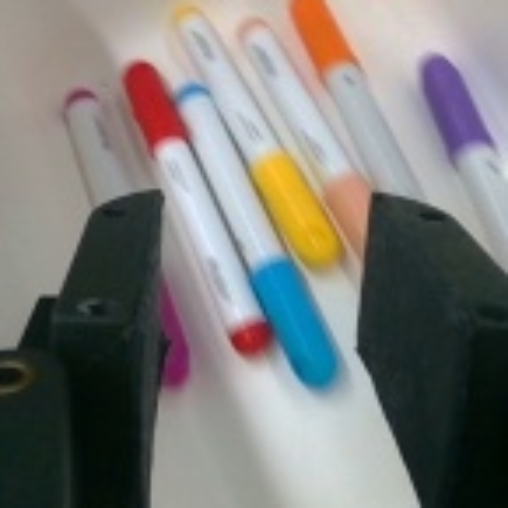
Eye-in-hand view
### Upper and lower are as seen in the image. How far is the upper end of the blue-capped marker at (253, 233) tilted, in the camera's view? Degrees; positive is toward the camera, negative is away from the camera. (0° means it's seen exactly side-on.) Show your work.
Ends: upper (183, 85); lower (325, 384)
Axis, lower to upper (right, down, forward): (-0.39, -0.83, 0.39)
Result: -26

